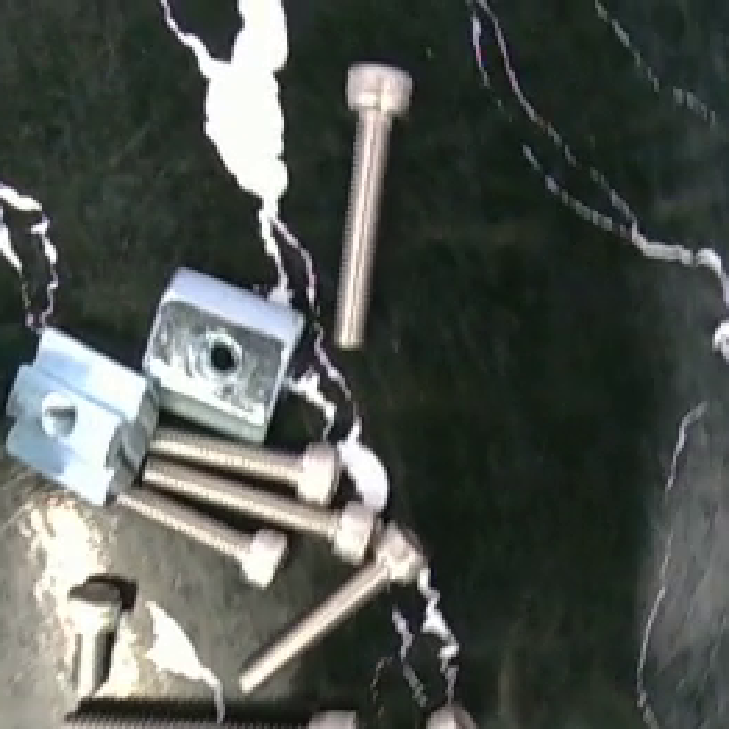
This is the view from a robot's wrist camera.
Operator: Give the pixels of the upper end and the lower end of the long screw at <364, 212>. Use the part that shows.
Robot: <381, 65> and <348, 347>
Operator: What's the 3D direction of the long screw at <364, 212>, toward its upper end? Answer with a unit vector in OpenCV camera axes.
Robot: [0.13, -0.99, -0.10]
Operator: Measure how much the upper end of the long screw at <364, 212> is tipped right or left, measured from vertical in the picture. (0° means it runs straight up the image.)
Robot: Right by 7 degrees
